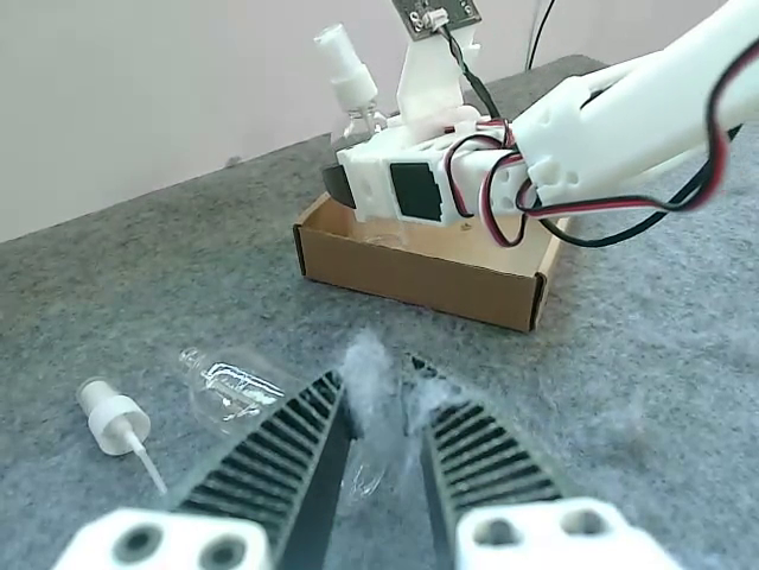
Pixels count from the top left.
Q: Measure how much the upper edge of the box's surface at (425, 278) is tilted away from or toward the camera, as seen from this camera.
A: Toward by 37°.
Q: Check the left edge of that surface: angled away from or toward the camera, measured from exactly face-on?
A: Away.
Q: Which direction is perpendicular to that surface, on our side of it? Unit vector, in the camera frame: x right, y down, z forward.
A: x=-0.42, y=0.57, z=-0.71
